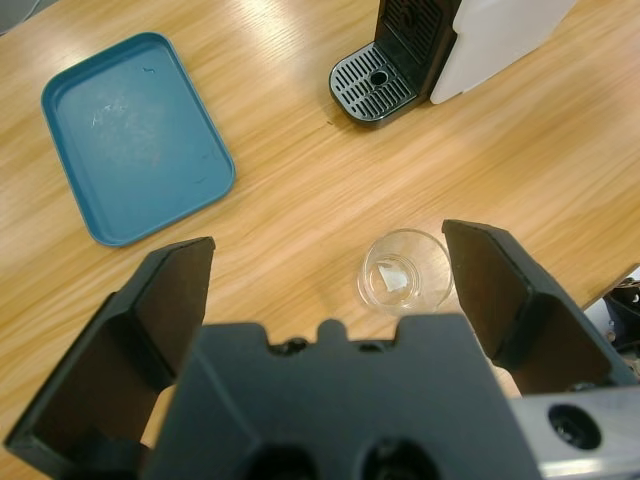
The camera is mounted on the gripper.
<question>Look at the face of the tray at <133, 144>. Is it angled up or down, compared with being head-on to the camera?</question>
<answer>up</answer>
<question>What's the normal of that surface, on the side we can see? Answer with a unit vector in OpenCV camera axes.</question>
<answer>(-0.03, -0.21, -0.98)</answer>
